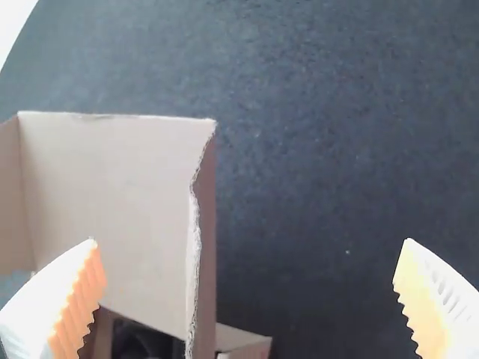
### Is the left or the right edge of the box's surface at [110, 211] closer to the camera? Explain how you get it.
Normal (right, down, forward): x=-0.37, y=0.10, z=-0.92
Result: Right.

